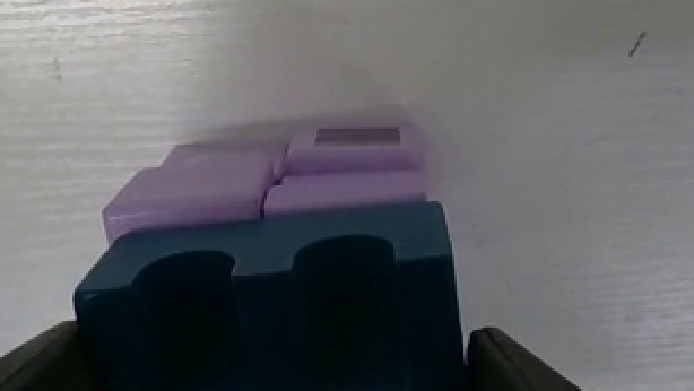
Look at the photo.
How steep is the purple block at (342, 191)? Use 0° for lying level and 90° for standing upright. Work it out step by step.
Ends: left (261, 198); right (424, 183)
Axis, right to left (right, down, forward): [-1.00, 0.09, -0.04]
Up: [-0.01, 0.29, -0.96]
Result: 5°
